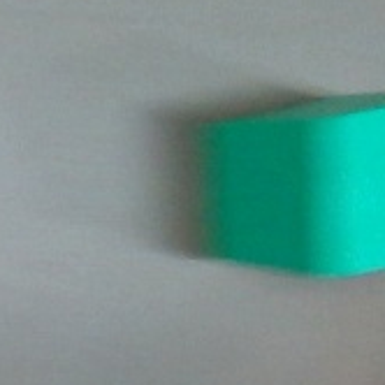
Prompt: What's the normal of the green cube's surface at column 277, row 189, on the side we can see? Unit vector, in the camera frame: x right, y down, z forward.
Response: (-0.74, 0.13, -0.66)

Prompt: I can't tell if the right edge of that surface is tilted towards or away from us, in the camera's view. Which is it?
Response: towards us

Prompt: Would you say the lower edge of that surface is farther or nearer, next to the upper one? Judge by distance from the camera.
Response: farther

